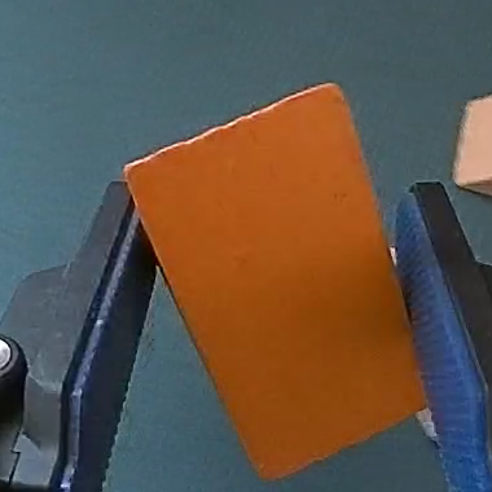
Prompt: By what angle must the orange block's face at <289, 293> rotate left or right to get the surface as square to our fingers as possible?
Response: turn it 15 deg left

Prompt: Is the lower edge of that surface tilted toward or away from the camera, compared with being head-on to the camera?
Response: away from the camera

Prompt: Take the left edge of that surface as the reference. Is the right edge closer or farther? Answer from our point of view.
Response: farther

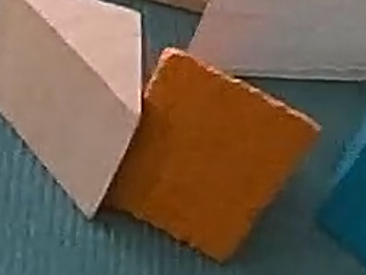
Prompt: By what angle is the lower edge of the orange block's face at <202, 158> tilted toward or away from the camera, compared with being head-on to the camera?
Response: 42 deg away from the camera

